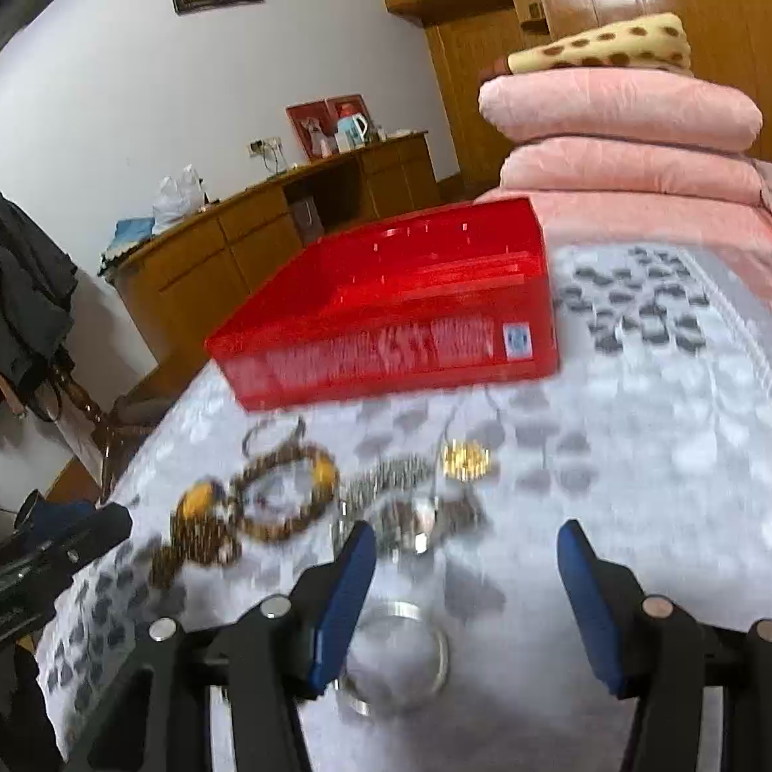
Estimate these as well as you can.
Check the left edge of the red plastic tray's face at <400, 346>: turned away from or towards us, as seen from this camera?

Away from us.

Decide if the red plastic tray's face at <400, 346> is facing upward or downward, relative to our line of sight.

Downward.

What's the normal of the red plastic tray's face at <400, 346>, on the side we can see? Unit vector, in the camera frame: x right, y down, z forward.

x=-0.24, y=0.61, z=-0.76

